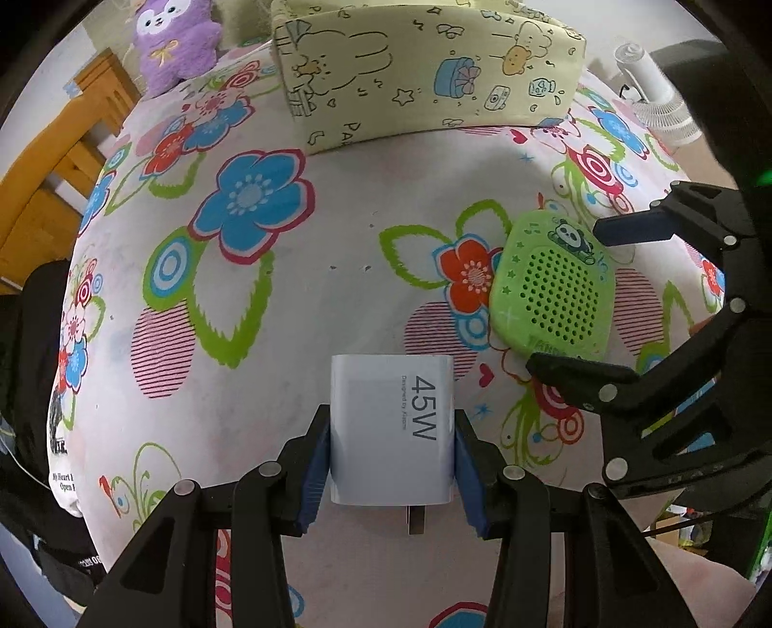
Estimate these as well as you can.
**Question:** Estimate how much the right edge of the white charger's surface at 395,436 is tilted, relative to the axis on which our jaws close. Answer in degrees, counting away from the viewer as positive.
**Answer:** -1

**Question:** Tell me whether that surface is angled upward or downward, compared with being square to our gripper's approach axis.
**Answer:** Up

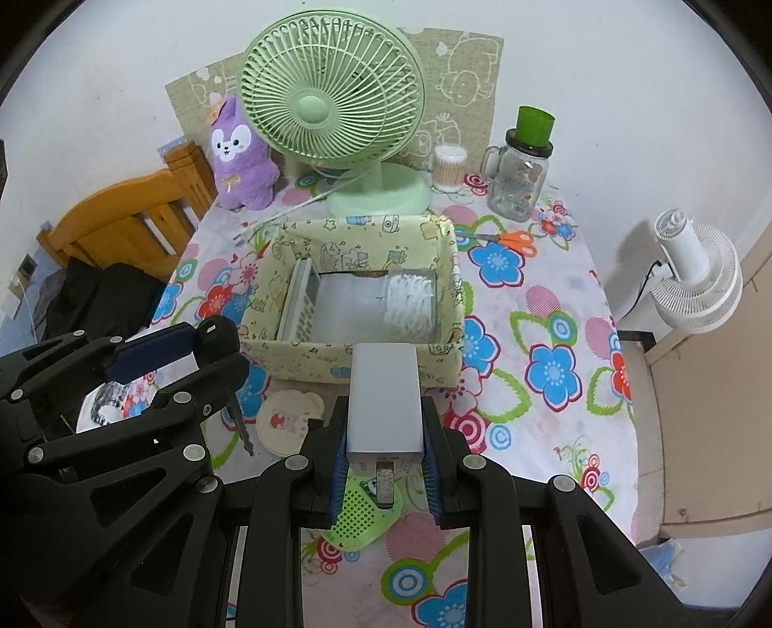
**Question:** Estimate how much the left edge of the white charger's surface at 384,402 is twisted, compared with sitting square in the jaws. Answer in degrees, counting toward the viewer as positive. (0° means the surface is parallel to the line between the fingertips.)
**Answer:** 1

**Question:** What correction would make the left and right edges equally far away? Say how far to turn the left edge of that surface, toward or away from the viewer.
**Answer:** Turn it away from the viewer by 2 degrees

